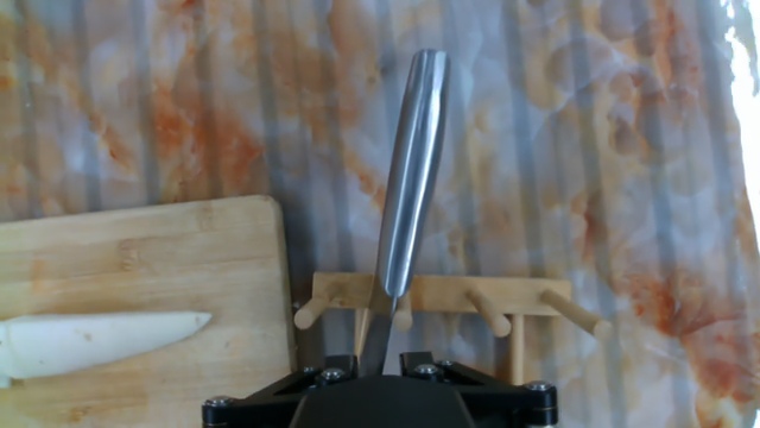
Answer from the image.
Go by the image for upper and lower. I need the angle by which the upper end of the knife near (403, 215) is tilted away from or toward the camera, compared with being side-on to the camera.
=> Away by 1°.
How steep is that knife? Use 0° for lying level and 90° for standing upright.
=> 1°.
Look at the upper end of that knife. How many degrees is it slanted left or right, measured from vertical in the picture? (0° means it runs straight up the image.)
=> Right by 11°.
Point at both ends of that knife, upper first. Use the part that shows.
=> (436, 50) and (371, 377)
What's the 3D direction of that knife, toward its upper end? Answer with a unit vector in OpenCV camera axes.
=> x=0.19, y=-0.98, z=0.01
